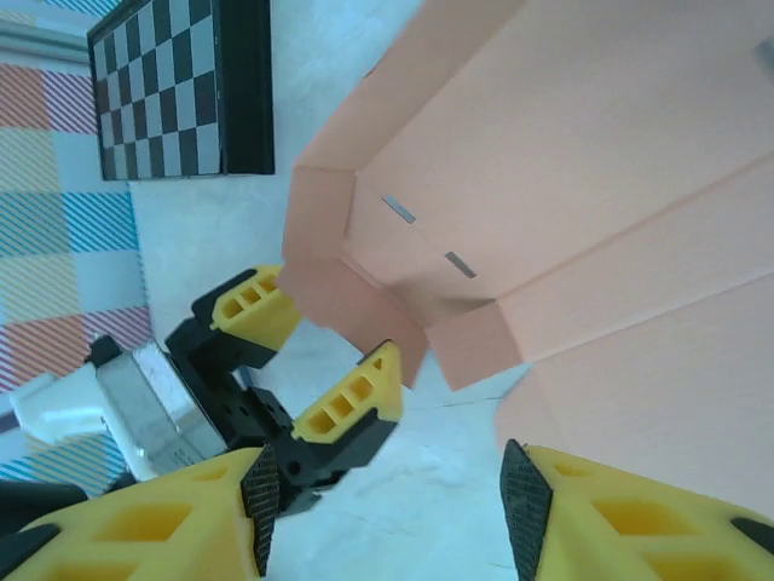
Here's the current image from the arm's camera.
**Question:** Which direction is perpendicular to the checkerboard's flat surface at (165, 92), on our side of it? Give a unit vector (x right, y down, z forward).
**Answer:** [-0.71, 0.13, -0.69]

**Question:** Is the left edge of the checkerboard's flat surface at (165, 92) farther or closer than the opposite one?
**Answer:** farther

